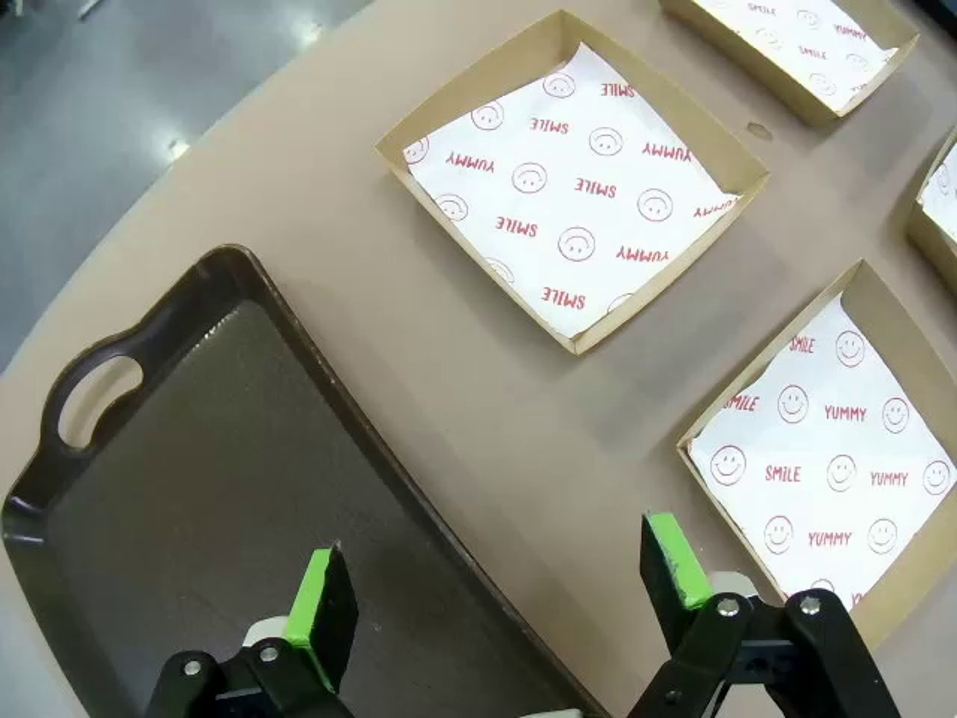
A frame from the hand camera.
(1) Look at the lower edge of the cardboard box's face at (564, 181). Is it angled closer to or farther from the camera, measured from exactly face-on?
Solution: closer to the camera
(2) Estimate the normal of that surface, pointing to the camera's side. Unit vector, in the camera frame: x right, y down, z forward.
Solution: [-0.14, -0.16, -0.98]
